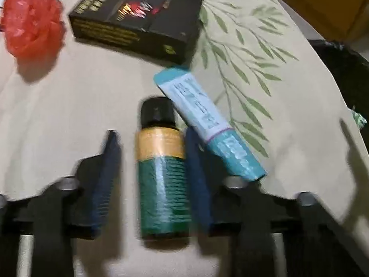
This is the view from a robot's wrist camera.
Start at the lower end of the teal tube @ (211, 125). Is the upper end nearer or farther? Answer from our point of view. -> farther
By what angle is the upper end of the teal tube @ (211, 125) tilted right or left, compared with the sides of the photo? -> 39° left
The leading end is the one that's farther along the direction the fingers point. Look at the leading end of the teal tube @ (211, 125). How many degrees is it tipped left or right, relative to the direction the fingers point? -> 26° left
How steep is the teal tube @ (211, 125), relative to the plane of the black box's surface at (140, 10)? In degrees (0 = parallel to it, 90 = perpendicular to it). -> 12°
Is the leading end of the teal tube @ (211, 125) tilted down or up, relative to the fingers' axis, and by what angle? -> 23° up
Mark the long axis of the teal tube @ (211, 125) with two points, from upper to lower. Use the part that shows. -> (164, 68) and (256, 182)
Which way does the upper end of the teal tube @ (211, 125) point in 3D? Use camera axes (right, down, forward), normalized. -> x=-0.50, y=-0.72, z=0.48
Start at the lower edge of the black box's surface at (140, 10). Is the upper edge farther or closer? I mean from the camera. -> farther
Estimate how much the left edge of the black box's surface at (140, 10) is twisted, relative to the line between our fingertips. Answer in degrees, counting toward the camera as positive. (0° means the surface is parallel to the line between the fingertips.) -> -1
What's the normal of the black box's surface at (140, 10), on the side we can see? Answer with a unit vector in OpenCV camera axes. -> x=0.11, y=-0.40, z=-0.91
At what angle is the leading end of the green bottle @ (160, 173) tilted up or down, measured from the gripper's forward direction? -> 35° up
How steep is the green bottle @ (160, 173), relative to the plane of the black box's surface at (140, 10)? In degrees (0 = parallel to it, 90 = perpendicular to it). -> 2°
